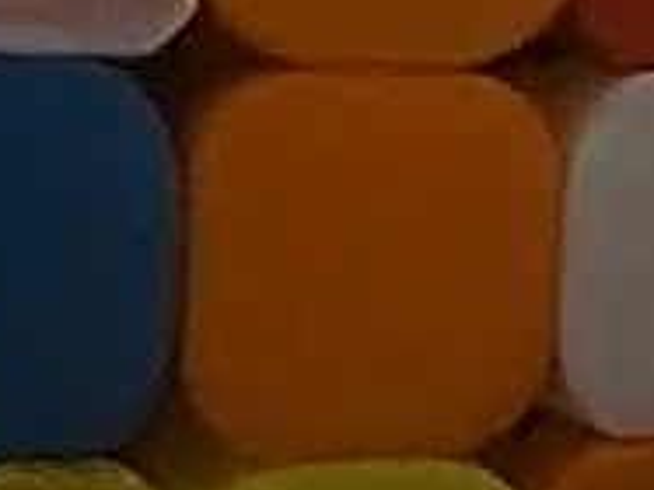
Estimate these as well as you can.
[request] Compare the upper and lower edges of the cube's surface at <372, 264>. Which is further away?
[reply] Lower.
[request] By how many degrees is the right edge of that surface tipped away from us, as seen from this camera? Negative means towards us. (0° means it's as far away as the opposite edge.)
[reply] 20
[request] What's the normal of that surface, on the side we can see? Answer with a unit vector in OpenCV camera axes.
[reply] [0.32, 0.18, -0.93]
